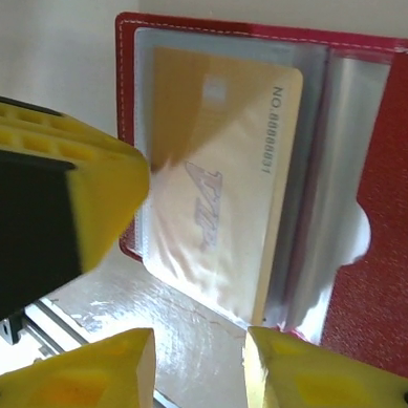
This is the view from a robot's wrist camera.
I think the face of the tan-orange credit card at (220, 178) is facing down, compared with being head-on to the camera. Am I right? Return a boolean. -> True
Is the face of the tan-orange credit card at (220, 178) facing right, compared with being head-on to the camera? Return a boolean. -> False
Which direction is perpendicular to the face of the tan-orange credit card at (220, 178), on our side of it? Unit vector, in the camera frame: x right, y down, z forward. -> x=-0.65, y=0.30, z=-0.70
